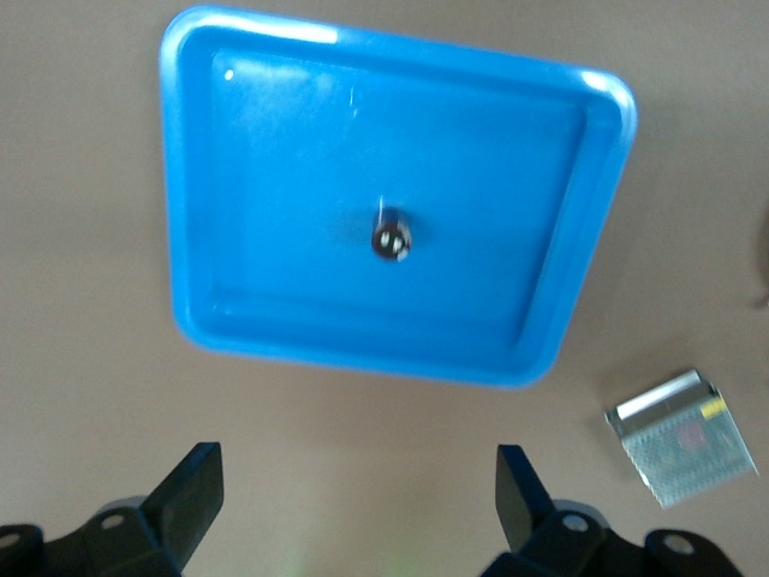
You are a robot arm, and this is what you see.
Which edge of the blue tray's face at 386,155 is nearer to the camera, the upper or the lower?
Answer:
Upper
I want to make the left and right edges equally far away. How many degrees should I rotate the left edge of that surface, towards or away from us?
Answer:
Turn it 1 deg away from us
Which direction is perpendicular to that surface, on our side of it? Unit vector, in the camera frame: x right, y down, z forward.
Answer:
(0.01, 0.41, -0.91)
